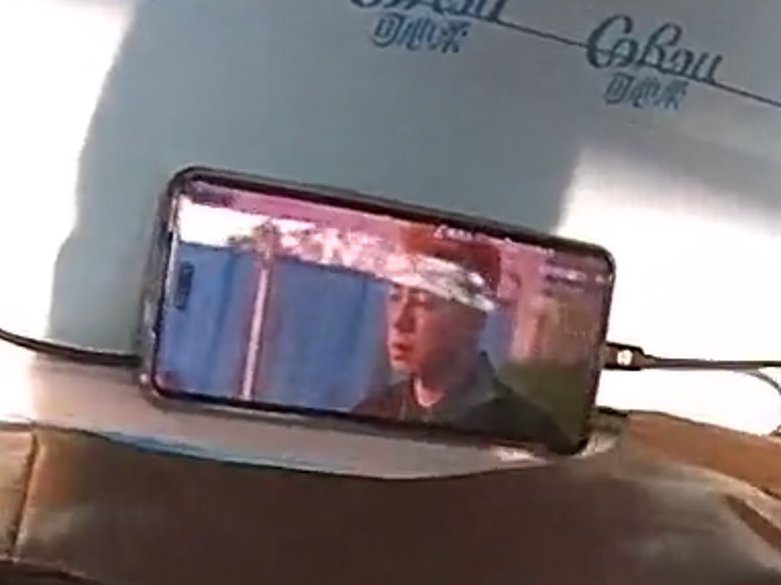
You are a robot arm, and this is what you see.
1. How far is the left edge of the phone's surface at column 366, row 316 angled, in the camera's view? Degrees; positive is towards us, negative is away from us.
22
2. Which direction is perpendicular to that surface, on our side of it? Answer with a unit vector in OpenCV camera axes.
(0.40, 0.02, -0.92)
